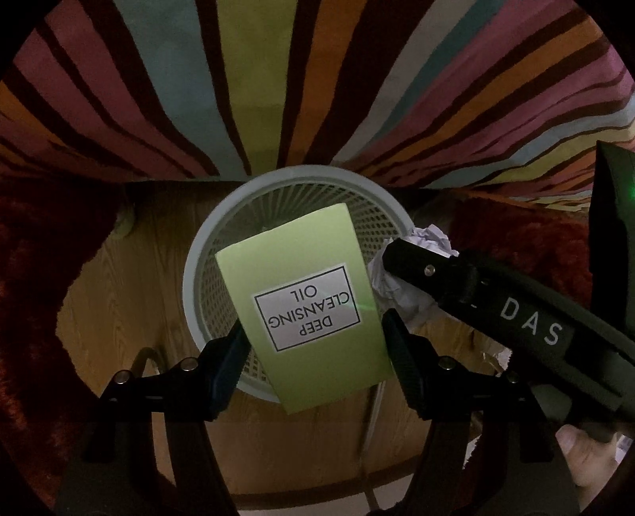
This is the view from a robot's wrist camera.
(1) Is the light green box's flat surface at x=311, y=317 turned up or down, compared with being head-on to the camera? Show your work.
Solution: Normal (right, down, forward): [0.19, 0.08, -0.98]
Result: down
